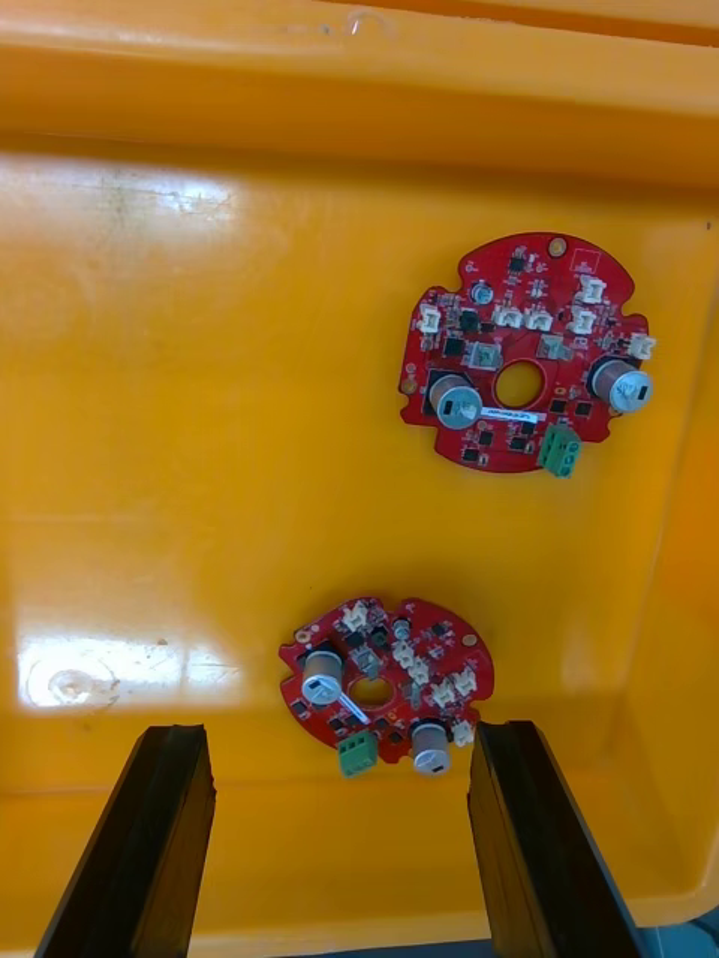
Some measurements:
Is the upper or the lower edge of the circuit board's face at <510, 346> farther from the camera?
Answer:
Lower
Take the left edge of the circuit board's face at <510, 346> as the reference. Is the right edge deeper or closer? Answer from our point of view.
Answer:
Deeper
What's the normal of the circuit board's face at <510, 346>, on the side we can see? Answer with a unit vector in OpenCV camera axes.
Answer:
(0.10, 0.46, -0.88)
